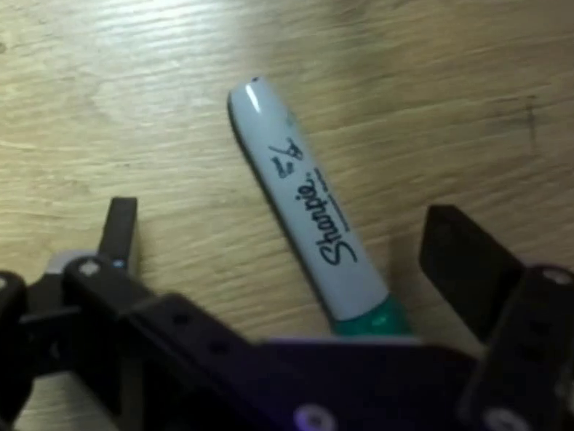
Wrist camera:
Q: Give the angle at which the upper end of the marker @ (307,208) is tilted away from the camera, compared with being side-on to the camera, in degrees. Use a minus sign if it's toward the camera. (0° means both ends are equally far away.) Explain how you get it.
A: Ends: upper (239,84); lower (383,345)
Axis, lower to upper (right, down, forward): [-0.47, -0.87, -0.15]
Result: -10
